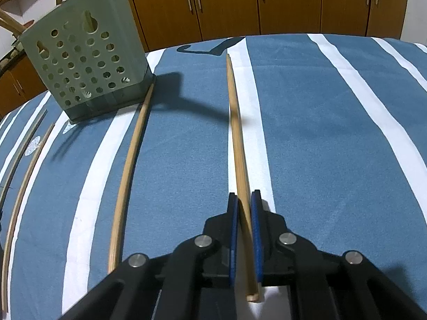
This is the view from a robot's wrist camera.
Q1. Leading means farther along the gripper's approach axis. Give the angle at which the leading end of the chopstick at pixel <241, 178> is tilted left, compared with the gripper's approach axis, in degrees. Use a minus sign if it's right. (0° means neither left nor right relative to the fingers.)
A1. 6

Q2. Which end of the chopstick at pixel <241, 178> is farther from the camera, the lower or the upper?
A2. Upper.

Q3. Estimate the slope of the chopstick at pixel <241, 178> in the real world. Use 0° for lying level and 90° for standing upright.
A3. 2 deg.

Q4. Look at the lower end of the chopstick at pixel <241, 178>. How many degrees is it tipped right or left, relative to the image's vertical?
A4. 6 deg right.

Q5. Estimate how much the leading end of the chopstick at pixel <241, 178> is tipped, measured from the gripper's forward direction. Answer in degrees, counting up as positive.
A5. 32

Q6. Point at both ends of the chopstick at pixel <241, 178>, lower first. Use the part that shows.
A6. <254, 301> and <229, 53>

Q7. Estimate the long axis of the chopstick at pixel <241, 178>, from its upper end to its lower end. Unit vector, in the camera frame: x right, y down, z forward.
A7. [-0.01, 0.77, -0.64]

